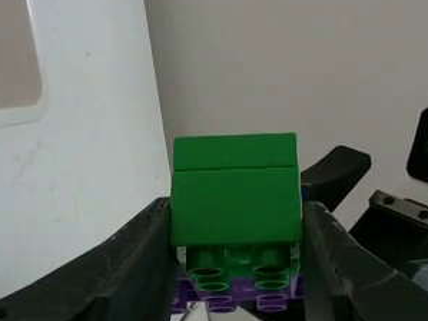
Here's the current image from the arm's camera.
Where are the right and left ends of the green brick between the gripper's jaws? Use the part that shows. (296, 150) and (174, 154)
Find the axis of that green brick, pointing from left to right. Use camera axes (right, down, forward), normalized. [0.99, -0.03, -0.10]
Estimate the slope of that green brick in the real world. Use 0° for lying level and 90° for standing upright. 80°
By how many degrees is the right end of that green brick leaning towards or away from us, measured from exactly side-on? 4° towards us
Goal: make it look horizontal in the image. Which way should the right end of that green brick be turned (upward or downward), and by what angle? turn it 2° downward
